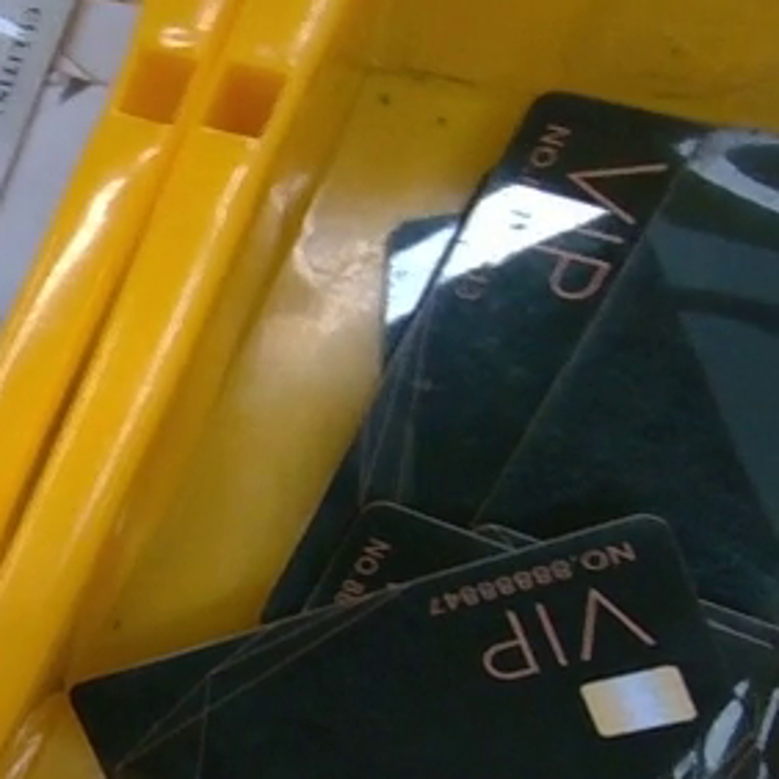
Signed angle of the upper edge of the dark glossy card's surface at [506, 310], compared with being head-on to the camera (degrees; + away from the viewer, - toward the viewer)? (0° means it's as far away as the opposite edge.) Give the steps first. Normal (right, down, forward): [-0.07, -0.08, -0.99]
Result: 7
